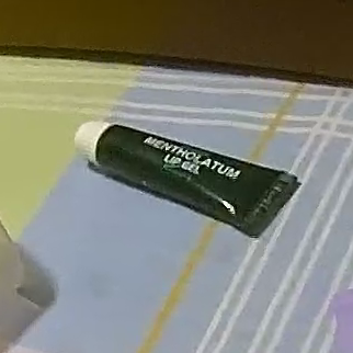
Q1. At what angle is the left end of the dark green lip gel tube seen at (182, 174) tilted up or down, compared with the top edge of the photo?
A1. 21 degrees up.

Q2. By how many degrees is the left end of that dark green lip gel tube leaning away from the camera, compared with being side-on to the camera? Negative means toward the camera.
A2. 33

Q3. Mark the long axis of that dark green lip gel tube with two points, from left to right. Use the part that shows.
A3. (76, 135) and (288, 215)

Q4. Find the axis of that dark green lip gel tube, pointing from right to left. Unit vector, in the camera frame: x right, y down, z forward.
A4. (-0.78, -0.31, 0.54)

